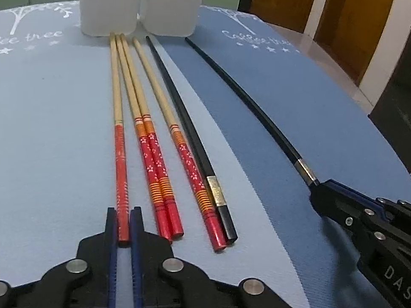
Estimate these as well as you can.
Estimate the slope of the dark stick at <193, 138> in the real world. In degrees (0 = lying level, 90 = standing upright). 1 deg
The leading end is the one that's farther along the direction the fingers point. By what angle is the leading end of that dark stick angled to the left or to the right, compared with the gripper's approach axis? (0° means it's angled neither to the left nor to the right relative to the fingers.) to the left by 8 deg
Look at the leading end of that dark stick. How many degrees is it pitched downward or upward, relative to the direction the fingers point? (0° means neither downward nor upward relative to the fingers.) upward by 31 deg
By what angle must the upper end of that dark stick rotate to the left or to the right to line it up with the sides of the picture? turn it to the right by 23 deg
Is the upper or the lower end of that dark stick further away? the upper end
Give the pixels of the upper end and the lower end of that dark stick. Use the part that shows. <146, 36> and <233, 243>
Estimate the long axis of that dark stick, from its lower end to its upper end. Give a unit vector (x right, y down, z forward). [-0.32, -0.74, 0.60]
